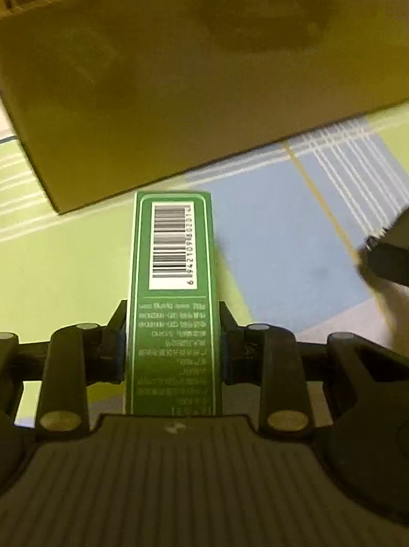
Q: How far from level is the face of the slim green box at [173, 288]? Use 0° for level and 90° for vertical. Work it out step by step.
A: Normal (right, down, forward): x=0.06, y=-0.48, z=-0.88
Up: x=0.09, y=-0.32, z=-0.94
Result: 10 degrees
